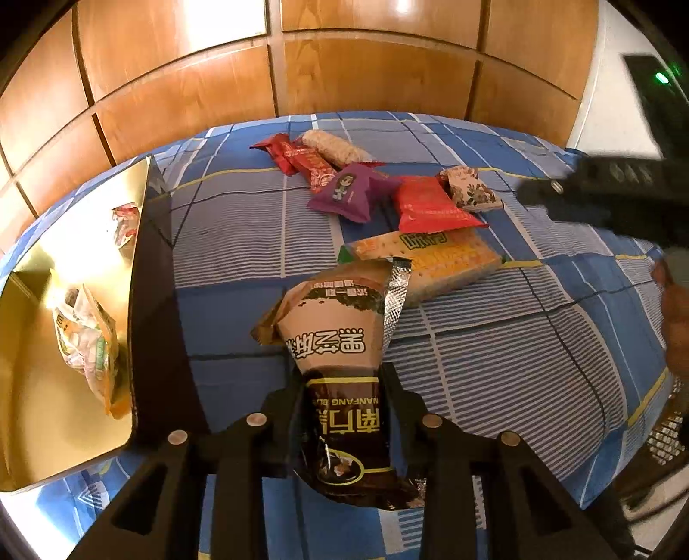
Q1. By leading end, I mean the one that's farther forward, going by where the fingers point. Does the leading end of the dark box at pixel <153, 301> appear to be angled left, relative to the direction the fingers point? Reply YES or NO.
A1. YES

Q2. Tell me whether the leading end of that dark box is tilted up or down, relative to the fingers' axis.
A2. Up

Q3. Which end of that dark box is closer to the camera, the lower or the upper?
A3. Lower

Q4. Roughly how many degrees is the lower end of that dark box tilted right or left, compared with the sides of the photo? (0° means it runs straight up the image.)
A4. 2° right

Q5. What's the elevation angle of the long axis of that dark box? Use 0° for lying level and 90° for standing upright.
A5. 1°

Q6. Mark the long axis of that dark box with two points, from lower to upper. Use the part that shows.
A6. <177, 443> and <166, 157>

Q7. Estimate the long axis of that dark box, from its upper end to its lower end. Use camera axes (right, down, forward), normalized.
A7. x=0.48, y=0.68, z=-0.56

